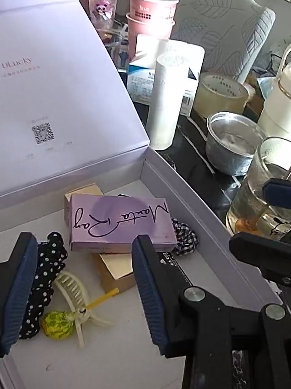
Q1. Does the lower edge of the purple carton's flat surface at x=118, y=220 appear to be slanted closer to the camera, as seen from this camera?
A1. yes

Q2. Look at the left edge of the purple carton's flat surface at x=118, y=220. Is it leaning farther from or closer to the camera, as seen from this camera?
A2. closer

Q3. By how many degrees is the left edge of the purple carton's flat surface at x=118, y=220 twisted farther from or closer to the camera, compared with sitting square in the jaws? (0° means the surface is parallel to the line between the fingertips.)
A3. 7° closer

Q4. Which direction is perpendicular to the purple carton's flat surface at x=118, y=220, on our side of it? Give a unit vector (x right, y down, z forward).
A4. [0.30, -0.58, -0.75]

